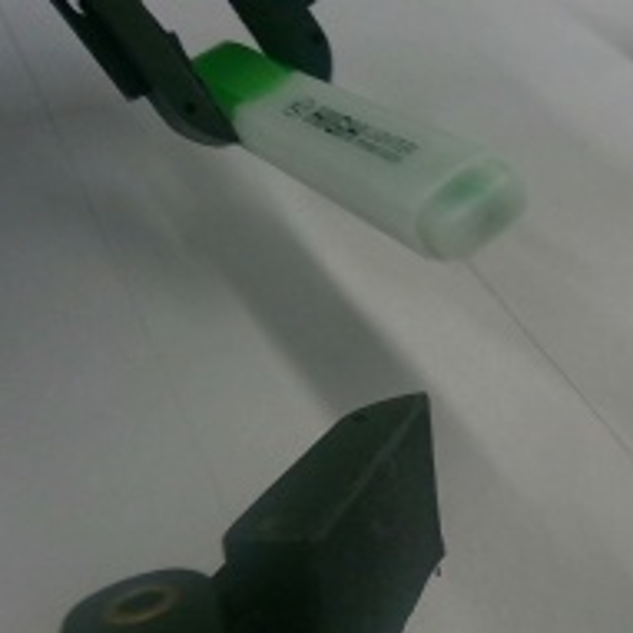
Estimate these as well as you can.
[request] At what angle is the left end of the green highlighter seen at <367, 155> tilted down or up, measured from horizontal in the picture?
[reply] 28 deg up
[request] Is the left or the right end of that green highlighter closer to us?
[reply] Right
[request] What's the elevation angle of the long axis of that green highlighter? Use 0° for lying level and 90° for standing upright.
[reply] 8 deg
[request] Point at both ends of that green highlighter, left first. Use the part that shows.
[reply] <192, 64> and <512, 230>
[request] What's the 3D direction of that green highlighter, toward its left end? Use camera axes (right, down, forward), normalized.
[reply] x=-0.51, y=-0.40, z=0.76
